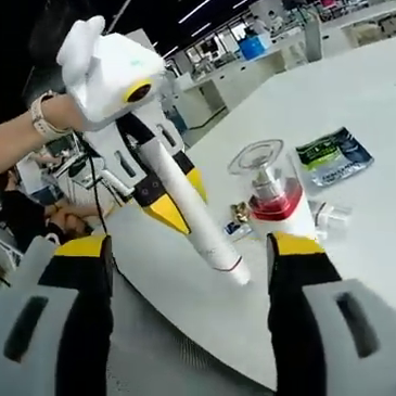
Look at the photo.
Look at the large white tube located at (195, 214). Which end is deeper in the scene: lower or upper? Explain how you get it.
Ends: upper (151, 139); lower (241, 286)
Axis, lower to upper (right, down, forward): x=-0.49, y=-0.84, z=-0.25
Result: Lower
